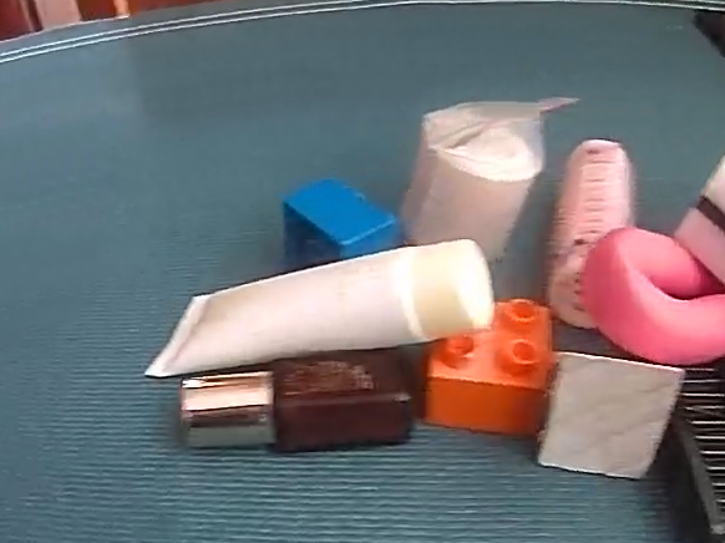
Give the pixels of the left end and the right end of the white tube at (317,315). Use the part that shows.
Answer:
(140,356) and (492,277)
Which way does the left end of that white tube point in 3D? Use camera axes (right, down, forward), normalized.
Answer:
[-0.88, 0.22, 0.43]
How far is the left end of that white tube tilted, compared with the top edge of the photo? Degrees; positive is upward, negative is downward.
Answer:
-13
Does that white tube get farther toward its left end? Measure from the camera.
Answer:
yes
